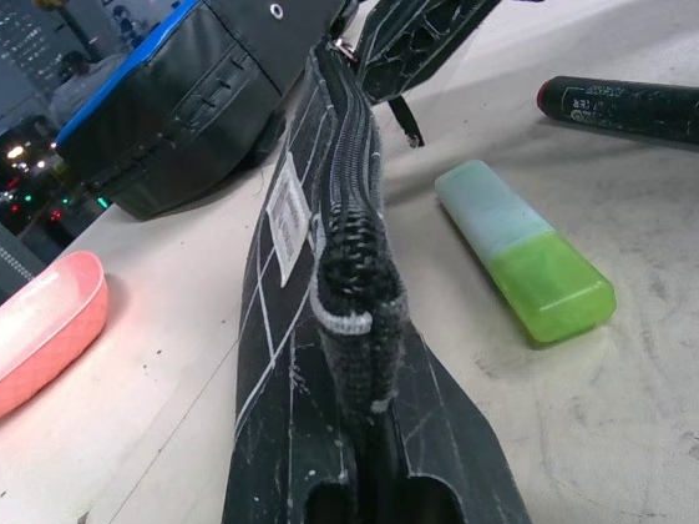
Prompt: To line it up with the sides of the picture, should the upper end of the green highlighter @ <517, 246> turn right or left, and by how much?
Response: Turn it right by 39°.

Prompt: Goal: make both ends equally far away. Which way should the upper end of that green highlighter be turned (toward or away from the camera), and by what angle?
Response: Turn it toward the camera by 54°.

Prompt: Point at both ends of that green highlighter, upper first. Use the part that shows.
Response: <453, 166> and <586, 332>

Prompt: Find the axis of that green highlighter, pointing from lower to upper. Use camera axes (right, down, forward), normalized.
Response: x=-0.12, y=-0.52, z=0.85

